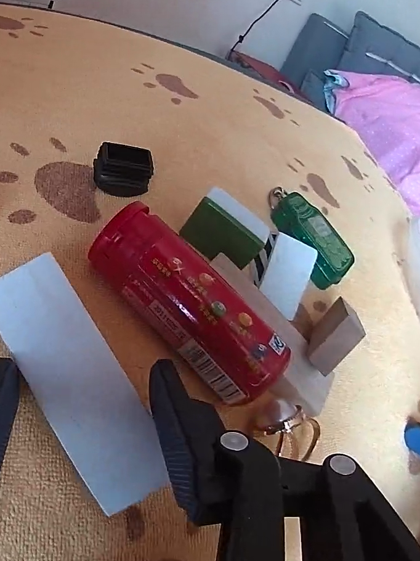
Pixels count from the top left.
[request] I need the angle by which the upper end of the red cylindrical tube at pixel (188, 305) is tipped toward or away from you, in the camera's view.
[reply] Away by 1°.
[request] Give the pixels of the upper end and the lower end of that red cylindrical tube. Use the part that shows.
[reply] (109, 221) and (264, 391)
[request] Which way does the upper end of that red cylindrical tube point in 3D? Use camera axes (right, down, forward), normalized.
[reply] [-0.69, -0.73, 0.02]
